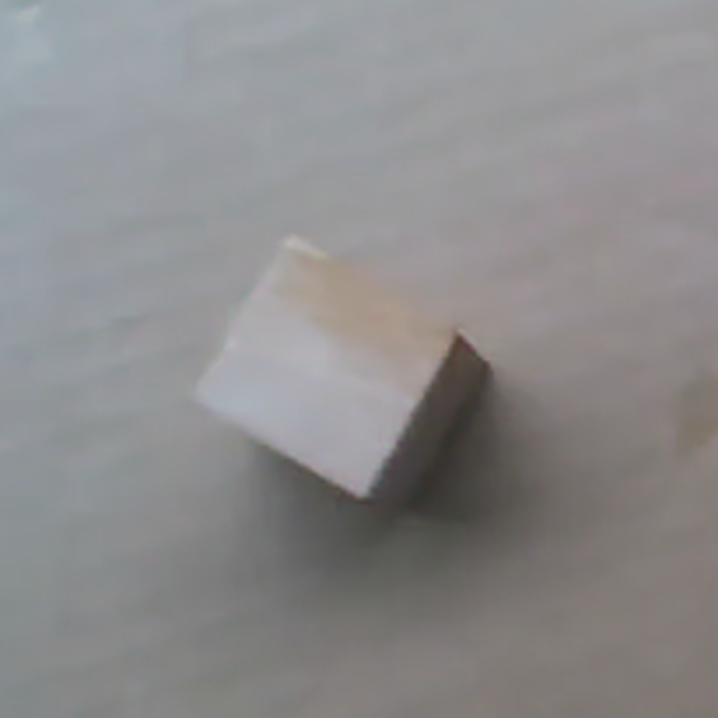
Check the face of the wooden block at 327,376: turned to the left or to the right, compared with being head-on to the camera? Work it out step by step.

Normal (right, down, forward): x=-0.25, y=-0.15, z=-0.96
Result: Left.

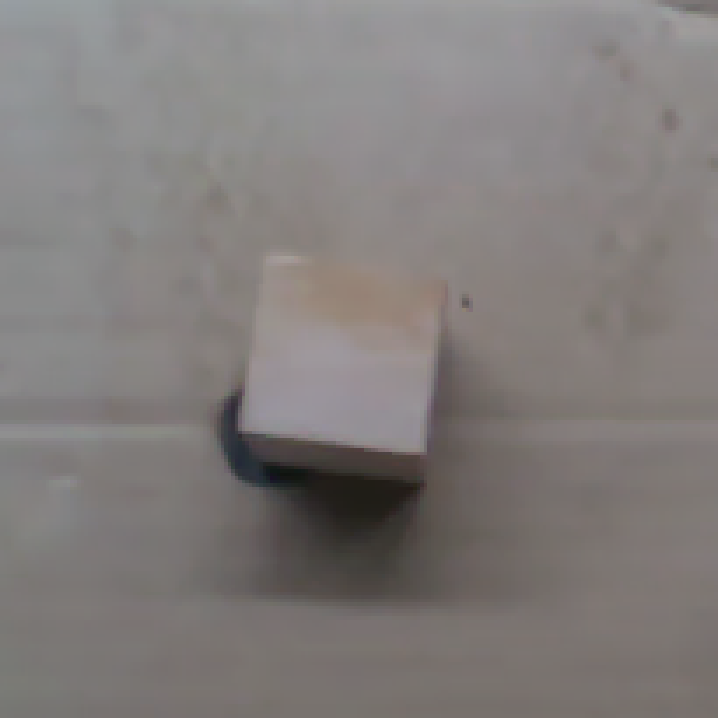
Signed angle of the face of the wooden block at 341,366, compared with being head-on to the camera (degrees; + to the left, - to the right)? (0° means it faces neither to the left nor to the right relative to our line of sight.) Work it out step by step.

Normal (right, down, forward): x=-0.04, y=-0.30, z=-0.95
Result: 3

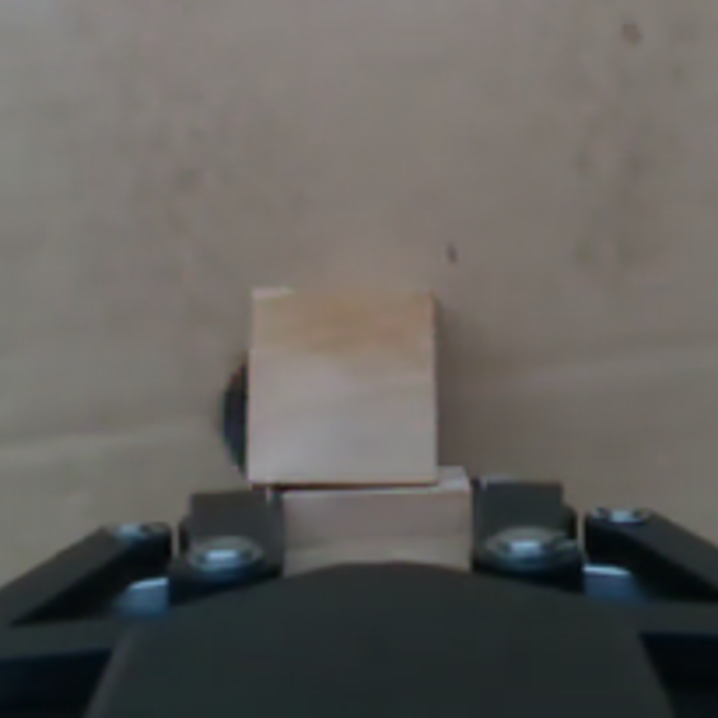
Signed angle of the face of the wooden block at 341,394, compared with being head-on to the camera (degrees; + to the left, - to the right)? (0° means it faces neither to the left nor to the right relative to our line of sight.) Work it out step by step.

Normal (right, down, forward): x=-0.06, y=-0.07, z=-1.00
Result: 4

